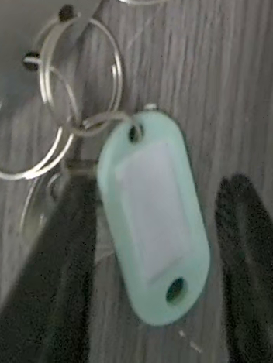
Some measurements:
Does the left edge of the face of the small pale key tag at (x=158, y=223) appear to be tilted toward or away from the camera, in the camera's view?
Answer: Toward the camera
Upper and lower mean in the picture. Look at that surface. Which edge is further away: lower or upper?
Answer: The lower edge
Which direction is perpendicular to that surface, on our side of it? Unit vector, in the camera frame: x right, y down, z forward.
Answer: (0.35, 0.40, -0.85)
